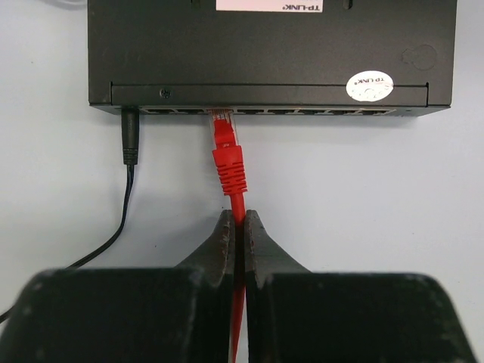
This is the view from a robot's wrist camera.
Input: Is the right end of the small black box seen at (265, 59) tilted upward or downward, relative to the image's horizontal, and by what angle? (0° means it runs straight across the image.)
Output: down by 2°
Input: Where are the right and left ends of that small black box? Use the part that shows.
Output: (460, 68) and (81, 52)
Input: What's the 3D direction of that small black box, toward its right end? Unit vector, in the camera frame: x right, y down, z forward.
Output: (1.00, 0.05, -0.03)
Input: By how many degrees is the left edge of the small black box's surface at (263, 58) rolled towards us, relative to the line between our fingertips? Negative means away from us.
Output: -1
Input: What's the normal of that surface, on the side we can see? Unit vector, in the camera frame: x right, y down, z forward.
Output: (-0.03, 0.08, -1.00)
